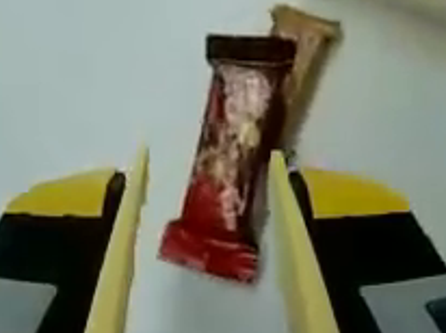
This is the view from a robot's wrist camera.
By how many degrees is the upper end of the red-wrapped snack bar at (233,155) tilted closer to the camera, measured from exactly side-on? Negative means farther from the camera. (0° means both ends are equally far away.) -8
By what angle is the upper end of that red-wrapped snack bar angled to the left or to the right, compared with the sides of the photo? 12 degrees right
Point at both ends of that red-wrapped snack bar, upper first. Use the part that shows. (258,34) and (204,274)
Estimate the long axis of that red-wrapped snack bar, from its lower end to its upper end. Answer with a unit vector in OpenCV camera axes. [0.21, -0.97, 0.10]
